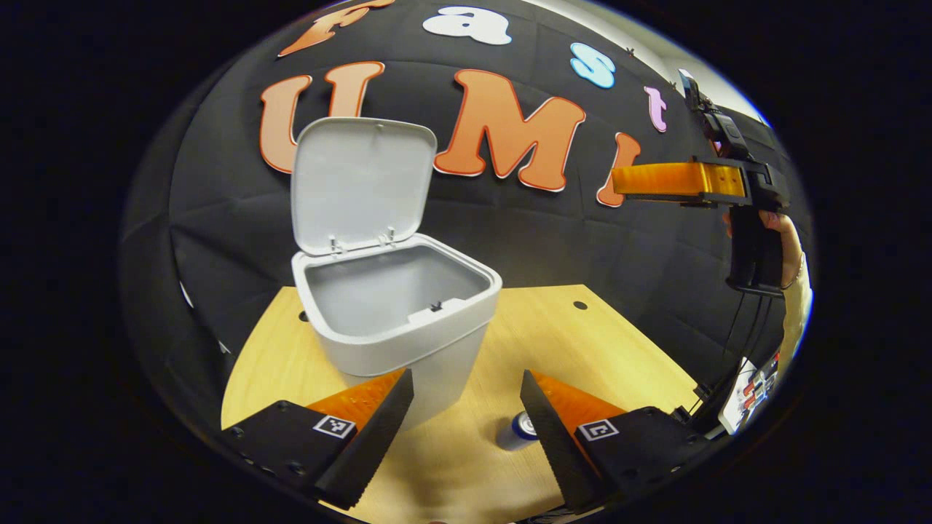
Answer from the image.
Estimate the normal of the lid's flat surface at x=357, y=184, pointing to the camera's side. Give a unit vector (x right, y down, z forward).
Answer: x=0.69, y=0.48, z=-0.53
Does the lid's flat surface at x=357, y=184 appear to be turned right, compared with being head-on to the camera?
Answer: yep
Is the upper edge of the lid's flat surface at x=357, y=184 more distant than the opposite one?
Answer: nope
